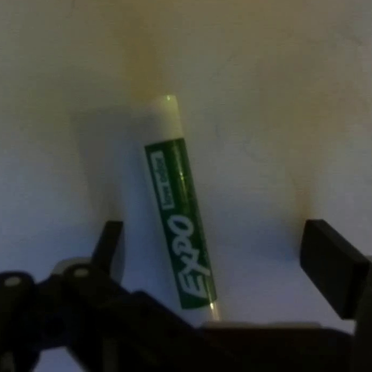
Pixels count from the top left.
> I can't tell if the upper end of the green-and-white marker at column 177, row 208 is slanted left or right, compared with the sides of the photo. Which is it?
left
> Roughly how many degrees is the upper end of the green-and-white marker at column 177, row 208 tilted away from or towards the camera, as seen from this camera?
towards by 7°
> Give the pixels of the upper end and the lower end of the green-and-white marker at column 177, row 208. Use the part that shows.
column 154, row 98 and column 201, row 324
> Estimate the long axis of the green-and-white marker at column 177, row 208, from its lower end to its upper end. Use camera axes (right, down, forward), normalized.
x=-0.20, y=-0.98, z=-0.05
